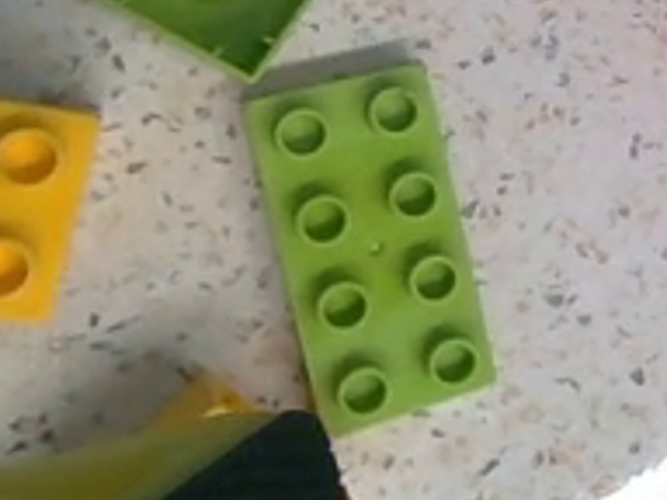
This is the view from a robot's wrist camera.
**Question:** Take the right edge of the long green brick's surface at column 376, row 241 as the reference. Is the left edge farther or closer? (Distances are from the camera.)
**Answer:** closer

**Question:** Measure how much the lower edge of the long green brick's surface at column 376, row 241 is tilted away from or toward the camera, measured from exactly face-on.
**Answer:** 6 degrees away

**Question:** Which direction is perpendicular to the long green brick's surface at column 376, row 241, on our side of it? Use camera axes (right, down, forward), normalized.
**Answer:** (0.12, 0.11, -0.99)

